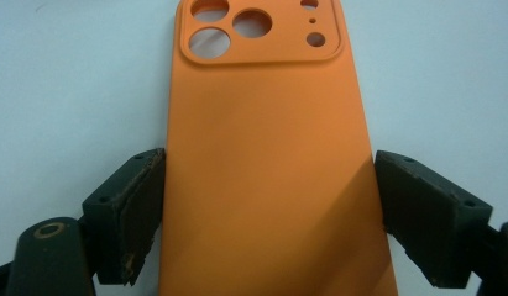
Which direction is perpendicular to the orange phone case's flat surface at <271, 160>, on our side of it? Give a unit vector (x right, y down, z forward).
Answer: (0.06, -0.31, -0.95)
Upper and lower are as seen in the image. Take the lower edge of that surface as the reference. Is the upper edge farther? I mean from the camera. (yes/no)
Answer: Yes
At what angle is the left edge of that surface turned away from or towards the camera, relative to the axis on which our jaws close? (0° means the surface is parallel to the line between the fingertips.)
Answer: 2 degrees towards the camera
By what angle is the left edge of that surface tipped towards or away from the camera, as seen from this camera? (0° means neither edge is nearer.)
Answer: 7 degrees towards the camera
